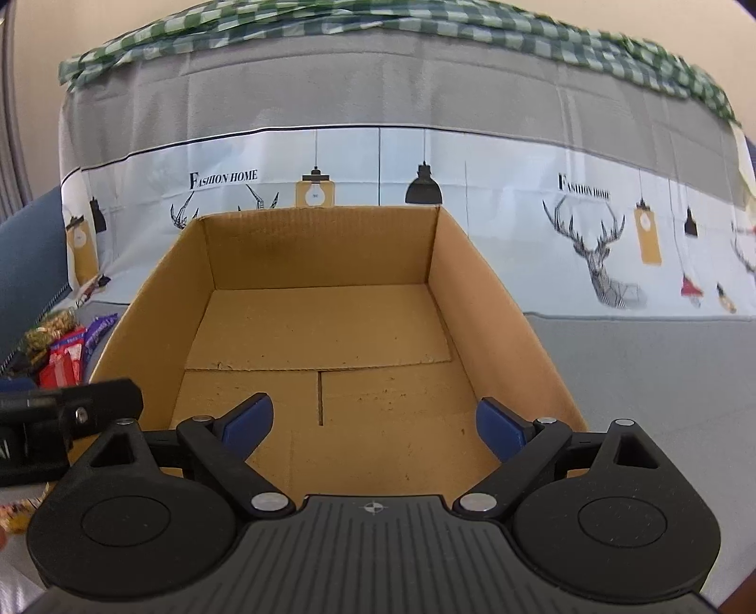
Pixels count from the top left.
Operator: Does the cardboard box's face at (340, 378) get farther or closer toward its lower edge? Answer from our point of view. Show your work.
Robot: Normal (right, down, forward): x=0.02, y=-0.78, z=-0.63
Result: Closer
